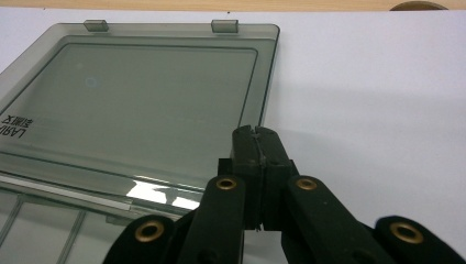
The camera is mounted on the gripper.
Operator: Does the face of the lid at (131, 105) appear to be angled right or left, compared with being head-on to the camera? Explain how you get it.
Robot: Normal (right, down, forward): (-0.15, -0.43, -0.89)
Result: Left
